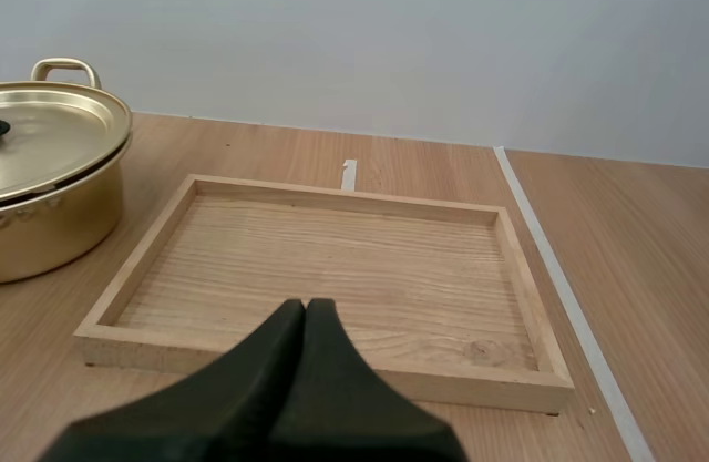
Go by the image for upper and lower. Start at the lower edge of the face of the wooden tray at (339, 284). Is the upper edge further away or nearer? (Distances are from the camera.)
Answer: further away
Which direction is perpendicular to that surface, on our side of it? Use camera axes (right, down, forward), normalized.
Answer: [0.08, -0.77, -0.64]
